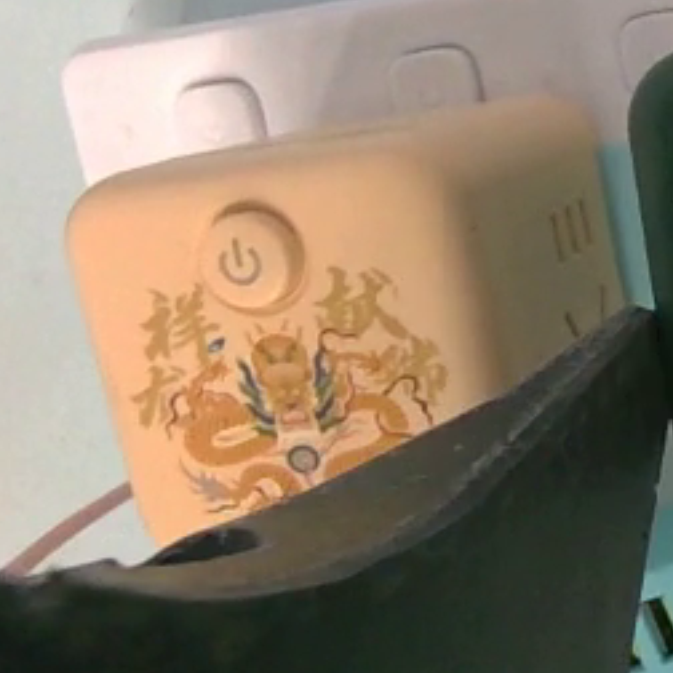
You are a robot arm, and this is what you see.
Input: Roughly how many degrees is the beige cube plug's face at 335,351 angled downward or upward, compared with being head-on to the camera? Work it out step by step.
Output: Normal (right, down, forward): (-0.50, 0.27, -0.83)
Result: Downward by 19 degrees
